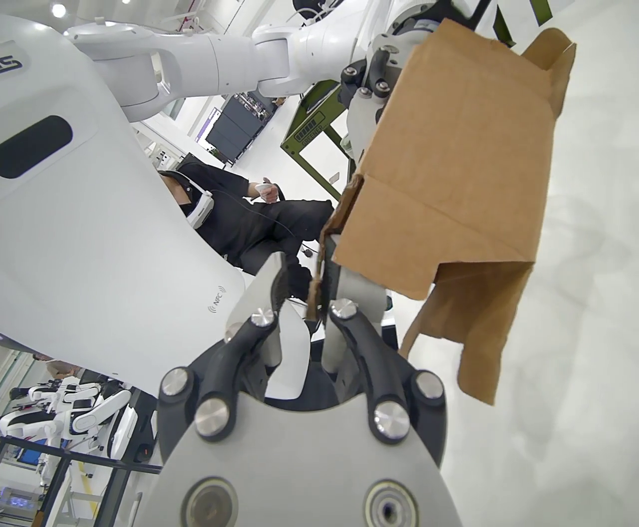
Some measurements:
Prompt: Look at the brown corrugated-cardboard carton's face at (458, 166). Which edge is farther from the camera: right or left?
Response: right

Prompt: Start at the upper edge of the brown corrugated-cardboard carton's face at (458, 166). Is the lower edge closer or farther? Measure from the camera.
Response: closer

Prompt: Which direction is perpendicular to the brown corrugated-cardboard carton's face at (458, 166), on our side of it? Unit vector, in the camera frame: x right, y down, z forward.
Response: [0.10, -0.15, -0.98]

